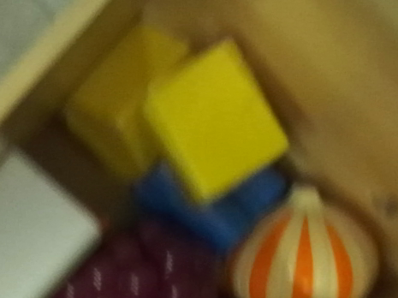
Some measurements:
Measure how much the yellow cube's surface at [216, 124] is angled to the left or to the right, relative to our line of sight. 18° to the right.
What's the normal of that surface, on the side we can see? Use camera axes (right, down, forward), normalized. [0.28, -0.18, -0.94]
